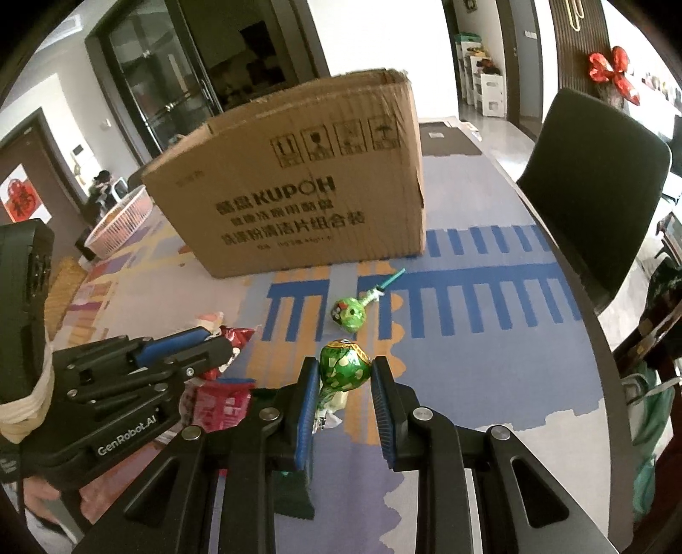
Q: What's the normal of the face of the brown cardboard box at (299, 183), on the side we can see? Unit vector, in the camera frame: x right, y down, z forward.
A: (-0.08, 0.78, -0.62)
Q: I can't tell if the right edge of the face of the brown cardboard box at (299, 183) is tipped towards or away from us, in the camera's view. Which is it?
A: Towards.
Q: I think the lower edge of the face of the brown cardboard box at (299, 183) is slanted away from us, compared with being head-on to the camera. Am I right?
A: Yes.
